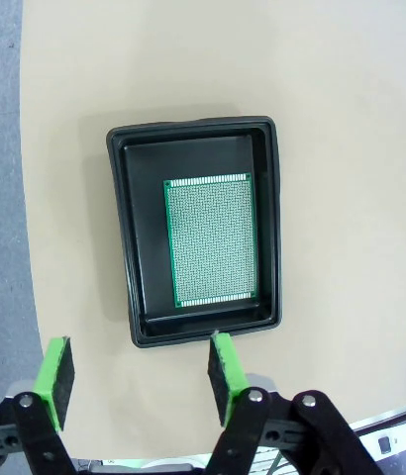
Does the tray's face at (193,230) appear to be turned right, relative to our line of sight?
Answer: yes
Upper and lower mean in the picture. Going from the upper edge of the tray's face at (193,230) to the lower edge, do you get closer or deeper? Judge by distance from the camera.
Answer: deeper
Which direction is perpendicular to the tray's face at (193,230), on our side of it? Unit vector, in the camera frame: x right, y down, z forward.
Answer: [0.20, 0.23, -0.95]
